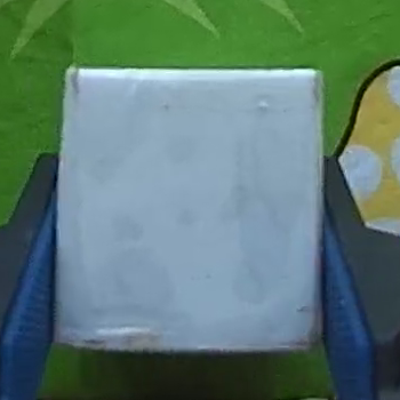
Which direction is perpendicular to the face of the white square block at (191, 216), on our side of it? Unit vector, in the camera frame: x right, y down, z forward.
(-0.01, -0.08, -1.00)
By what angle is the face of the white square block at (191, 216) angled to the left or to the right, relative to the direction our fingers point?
to the left by 2°
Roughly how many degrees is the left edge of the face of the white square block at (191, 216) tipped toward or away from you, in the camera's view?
away from me by 1°
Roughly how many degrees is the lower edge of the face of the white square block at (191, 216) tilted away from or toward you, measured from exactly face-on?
toward me by 3°
